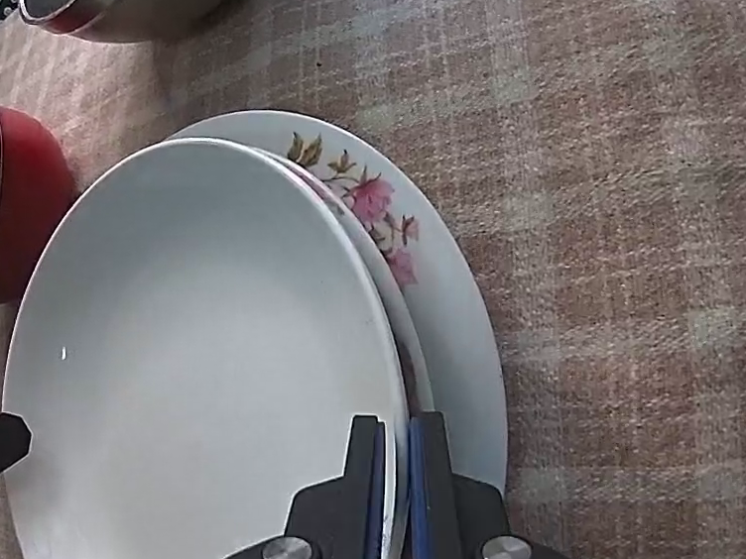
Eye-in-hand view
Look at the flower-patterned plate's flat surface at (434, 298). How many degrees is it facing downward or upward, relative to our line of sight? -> upward by 7 deg
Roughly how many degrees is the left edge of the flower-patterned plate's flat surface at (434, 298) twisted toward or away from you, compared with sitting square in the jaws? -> away from me by 28 deg
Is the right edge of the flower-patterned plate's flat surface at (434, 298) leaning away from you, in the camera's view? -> no
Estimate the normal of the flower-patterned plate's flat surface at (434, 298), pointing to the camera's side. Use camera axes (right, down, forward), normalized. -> [-0.50, -0.15, -0.86]
